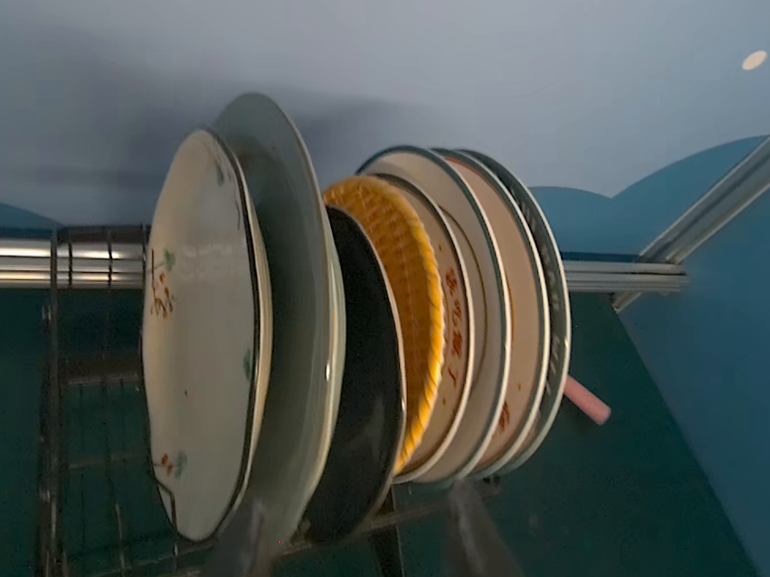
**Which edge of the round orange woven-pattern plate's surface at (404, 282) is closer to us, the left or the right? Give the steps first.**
Normal (right, down, forward): [-0.70, -0.09, -0.71]
Result: right

